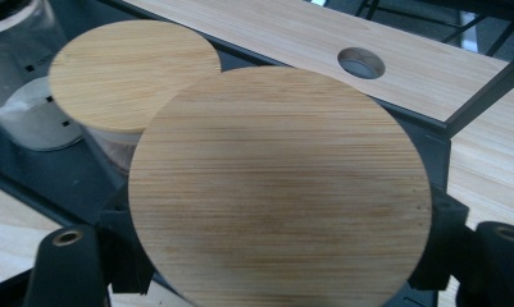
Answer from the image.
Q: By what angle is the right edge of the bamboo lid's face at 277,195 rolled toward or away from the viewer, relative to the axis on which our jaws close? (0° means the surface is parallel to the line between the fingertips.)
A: 0 degrees
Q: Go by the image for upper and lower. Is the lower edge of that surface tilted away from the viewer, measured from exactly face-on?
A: no
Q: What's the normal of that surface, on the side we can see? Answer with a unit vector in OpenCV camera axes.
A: x=0.06, y=-0.49, z=-0.87
